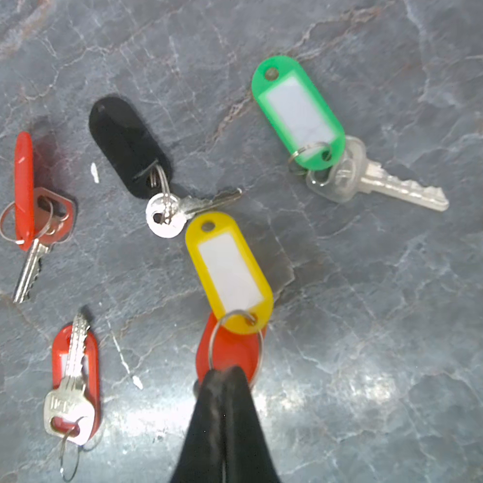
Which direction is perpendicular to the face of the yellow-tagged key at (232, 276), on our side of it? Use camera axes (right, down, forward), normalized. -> [-0.01, -0.12, -0.99]
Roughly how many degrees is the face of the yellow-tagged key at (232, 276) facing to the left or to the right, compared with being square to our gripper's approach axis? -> to the left by 4°
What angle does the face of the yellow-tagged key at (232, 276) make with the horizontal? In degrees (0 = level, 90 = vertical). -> 15°
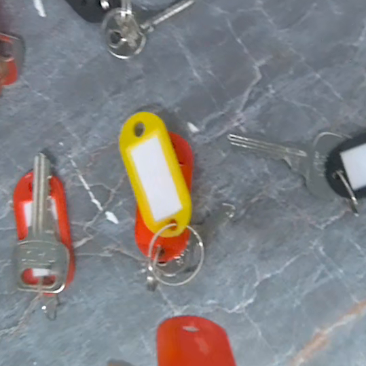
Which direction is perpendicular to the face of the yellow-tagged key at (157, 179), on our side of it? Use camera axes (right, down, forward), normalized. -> [-0.38, -0.04, -0.92]
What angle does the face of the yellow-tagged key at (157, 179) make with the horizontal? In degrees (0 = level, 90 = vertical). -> 14°
